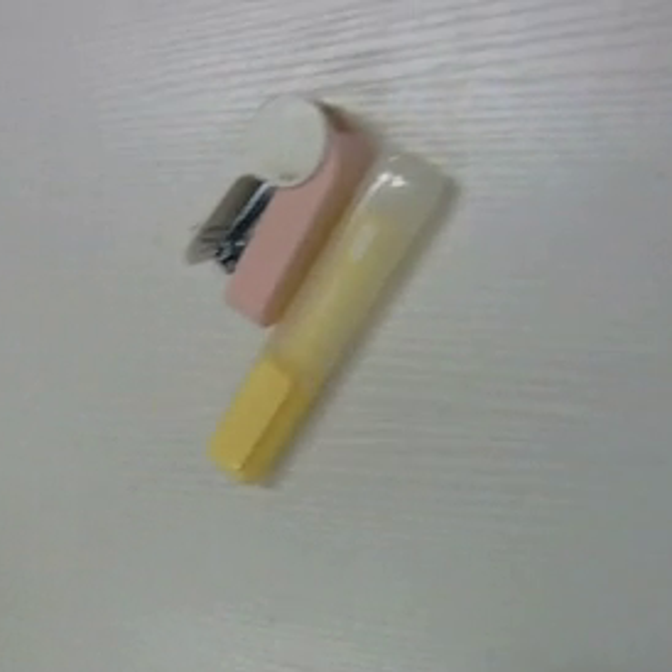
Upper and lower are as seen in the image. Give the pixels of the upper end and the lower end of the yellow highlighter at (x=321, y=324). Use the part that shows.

(x=423, y=160) and (x=228, y=473)

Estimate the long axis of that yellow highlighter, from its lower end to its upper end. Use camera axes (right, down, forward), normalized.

(0.52, -0.83, -0.21)

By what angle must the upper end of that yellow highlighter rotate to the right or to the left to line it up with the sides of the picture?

Turn it to the left by 32 degrees

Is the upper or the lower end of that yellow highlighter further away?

The lower end

